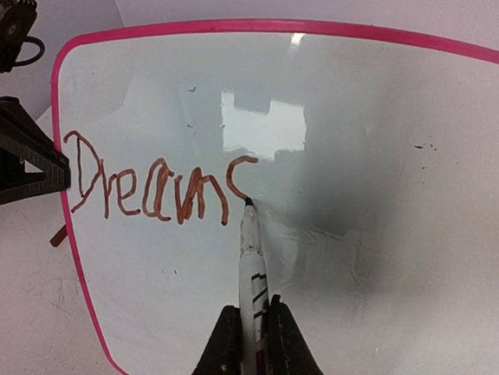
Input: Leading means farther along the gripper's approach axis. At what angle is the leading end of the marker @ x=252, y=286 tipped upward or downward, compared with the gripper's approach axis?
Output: 2° up
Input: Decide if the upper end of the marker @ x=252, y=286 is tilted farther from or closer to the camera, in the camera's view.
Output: Farther
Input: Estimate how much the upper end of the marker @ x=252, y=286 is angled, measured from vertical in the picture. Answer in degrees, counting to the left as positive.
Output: 3
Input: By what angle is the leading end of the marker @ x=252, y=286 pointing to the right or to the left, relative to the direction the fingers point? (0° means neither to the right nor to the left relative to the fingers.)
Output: 2° left
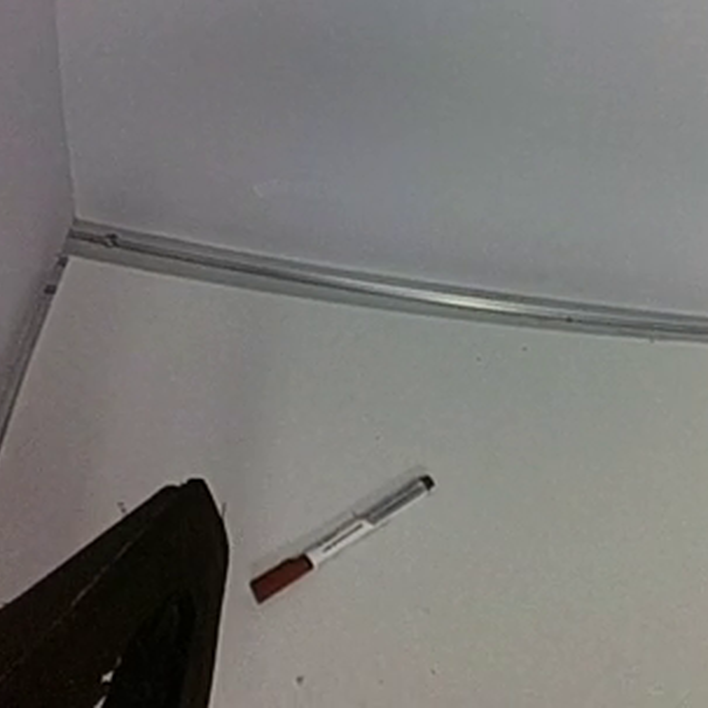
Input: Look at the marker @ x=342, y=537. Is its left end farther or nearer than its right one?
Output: Nearer
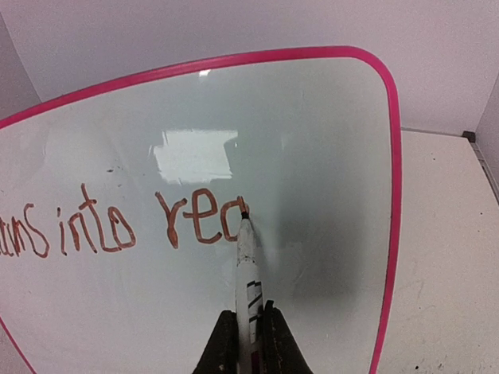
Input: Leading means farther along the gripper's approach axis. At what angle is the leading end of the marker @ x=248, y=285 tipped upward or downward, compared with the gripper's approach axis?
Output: 5° down
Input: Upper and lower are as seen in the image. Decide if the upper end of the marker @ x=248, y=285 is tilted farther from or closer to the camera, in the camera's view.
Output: Farther
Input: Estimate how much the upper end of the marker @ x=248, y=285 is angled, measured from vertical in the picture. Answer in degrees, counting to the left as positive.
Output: 2
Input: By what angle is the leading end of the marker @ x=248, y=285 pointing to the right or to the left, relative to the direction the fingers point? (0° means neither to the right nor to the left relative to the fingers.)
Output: 1° left
